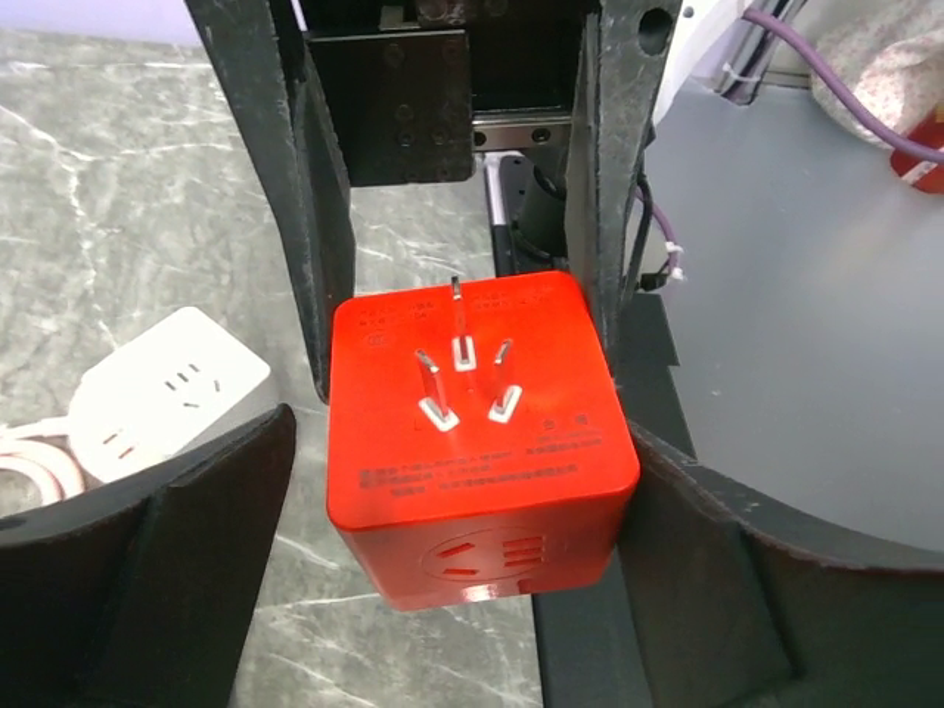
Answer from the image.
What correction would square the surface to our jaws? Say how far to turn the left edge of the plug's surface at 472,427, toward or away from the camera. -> turn it toward the camera by 3°
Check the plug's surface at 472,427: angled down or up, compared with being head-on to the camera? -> up
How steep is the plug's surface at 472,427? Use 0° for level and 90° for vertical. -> 11°
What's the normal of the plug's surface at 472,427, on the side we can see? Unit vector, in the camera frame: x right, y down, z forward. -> x=-0.06, y=-0.60, z=-0.80
